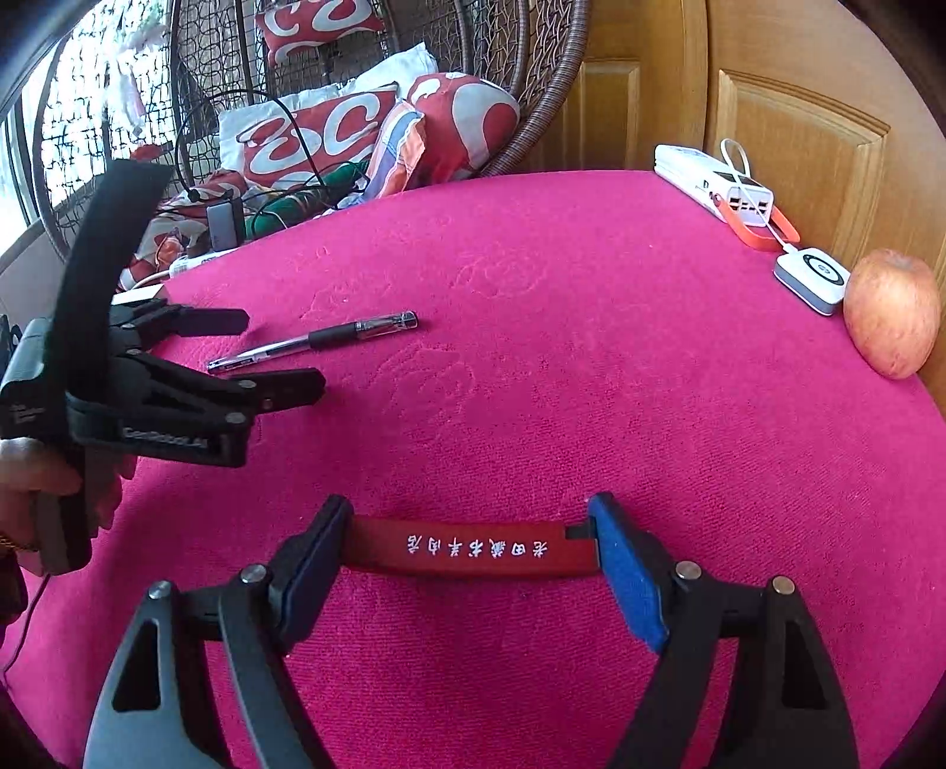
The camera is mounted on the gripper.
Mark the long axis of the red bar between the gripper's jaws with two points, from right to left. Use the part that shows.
(x=599, y=550) and (x=343, y=540)
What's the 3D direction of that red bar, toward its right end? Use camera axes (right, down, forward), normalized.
x=1.00, y=0.02, z=-0.04
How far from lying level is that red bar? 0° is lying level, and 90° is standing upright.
7 deg
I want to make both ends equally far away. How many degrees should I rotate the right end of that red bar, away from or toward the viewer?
turn it away from the viewer by 2 deg
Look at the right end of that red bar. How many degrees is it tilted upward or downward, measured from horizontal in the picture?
down by 2 deg
